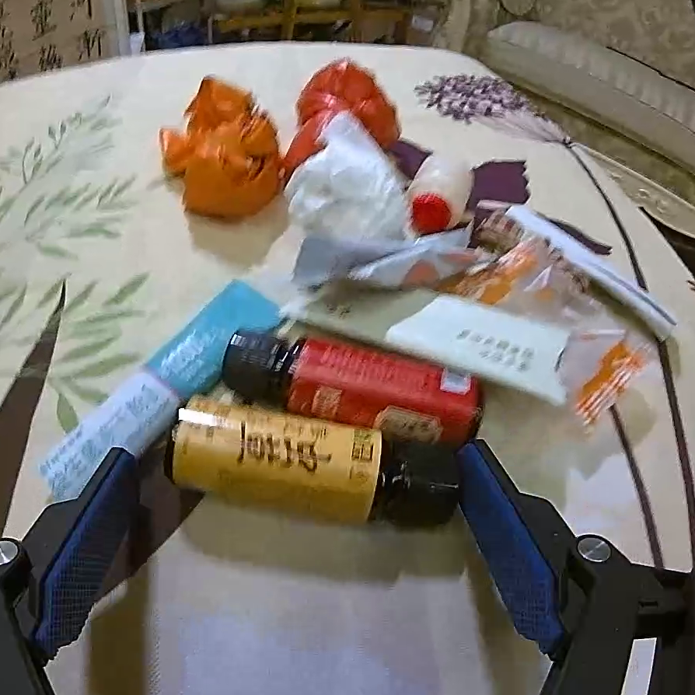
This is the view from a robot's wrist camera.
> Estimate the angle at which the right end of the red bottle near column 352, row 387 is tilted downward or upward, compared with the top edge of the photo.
12 deg down
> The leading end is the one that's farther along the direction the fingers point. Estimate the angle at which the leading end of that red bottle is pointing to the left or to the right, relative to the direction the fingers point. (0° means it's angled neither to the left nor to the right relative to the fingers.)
74 deg left
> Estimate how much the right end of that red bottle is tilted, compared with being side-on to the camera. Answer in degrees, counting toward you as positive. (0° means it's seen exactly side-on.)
5
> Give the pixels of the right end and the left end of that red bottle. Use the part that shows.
column 481, row 414 and column 223, row 358
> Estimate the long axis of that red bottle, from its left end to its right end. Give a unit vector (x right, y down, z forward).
x=0.97, y=0.20, z=-0.11
